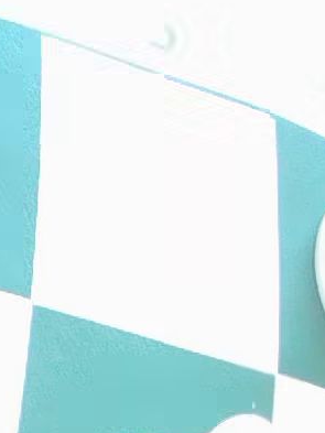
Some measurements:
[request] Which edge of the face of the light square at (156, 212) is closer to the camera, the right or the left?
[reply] Left
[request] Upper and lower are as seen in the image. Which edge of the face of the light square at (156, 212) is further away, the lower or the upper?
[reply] Upper
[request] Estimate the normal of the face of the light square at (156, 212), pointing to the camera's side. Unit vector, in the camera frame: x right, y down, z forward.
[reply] (0.43, -0.41, -0.80)
